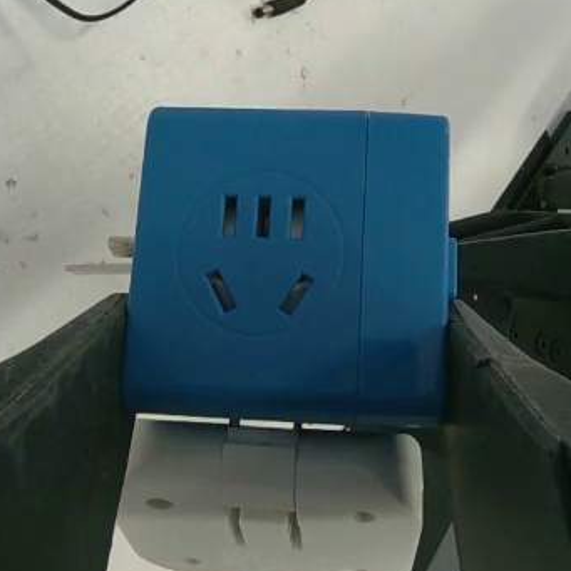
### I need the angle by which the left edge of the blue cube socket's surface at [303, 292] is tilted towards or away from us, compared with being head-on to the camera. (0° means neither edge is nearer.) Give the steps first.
Normal (right, down, forward): [-0.08, -0.22, -0.97]
Result: 4° away from us

